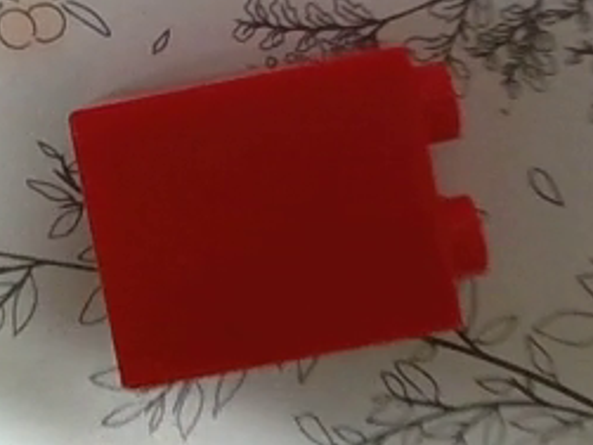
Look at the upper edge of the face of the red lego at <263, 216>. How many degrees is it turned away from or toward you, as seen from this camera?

toward me by 13 degrees

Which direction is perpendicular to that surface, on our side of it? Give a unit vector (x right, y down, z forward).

(0.03, 0.24, -0.97)

